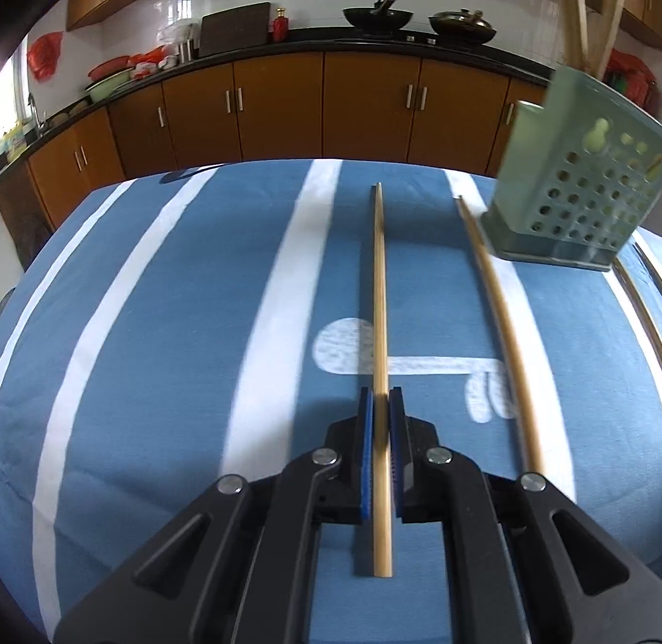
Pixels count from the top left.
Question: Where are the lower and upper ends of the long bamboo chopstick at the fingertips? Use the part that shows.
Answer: 382,577 and 378,183

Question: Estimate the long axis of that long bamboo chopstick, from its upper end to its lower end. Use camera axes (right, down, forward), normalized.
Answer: (-0.09, 0.79, -0.60)

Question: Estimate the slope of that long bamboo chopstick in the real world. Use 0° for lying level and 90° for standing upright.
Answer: 1°

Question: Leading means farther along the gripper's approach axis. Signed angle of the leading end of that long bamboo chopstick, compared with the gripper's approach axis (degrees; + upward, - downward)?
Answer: 37

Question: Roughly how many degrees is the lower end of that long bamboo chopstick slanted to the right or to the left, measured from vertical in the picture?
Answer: 1° right

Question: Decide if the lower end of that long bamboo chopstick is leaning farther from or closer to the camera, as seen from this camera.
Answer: closer

